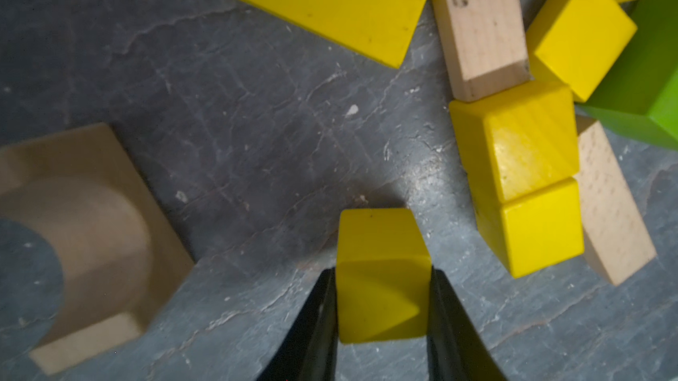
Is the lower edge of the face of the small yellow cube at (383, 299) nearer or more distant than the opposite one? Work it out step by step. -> Normal (right, down, forward): [-0.02, 0.33, -0.94]
Result: more distant
